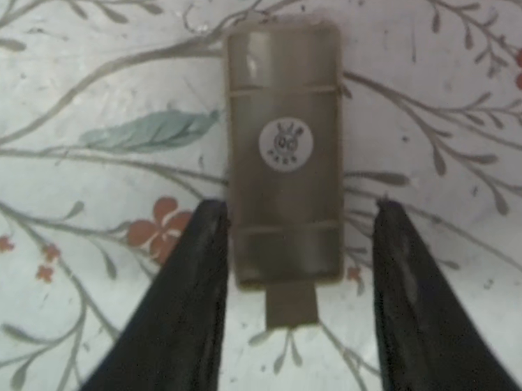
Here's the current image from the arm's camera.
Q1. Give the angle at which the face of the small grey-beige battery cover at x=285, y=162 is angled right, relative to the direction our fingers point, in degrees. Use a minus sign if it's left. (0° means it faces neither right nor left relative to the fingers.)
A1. 5

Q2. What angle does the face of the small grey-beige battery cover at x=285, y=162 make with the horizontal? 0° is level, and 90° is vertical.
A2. 5 degrees

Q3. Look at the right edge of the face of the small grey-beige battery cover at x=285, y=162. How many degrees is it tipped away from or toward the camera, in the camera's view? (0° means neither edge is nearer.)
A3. 4 degrees away

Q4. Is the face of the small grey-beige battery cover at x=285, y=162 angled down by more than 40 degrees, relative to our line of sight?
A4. No

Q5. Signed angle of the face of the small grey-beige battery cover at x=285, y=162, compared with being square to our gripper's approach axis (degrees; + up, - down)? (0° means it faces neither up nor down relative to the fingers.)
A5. 23

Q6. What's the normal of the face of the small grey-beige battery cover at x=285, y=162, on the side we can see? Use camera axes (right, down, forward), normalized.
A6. (0.01, 0.49, -0.87)

